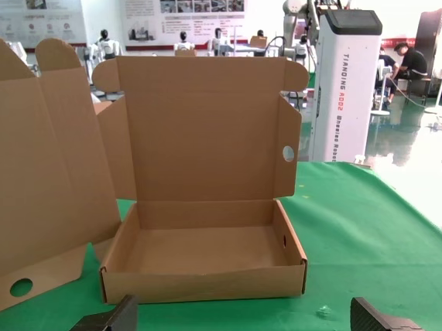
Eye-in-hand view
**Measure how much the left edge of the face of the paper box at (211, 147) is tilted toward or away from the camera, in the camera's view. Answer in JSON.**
{"direction": "toward", "degrees": 1}

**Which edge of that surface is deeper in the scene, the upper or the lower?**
The lower edge.

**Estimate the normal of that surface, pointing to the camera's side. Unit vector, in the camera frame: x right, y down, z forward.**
[0.04, 0.35, -0.94]

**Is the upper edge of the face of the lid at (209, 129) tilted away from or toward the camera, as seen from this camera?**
Toward.

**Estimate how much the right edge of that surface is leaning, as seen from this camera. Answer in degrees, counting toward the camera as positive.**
0

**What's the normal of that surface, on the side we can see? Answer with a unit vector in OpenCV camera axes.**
[0.04, 0.36, -0.93]

